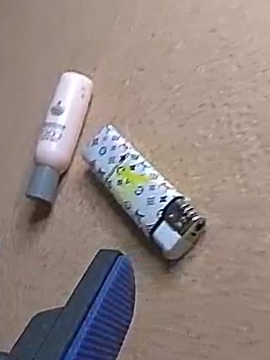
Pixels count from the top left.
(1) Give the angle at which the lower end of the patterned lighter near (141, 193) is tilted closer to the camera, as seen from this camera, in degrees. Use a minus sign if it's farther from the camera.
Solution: 41
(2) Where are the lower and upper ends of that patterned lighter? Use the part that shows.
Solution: (191, 251) and (93, 135)
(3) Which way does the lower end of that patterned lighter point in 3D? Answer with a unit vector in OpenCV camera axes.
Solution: [0.48, 0.56, -0.67]
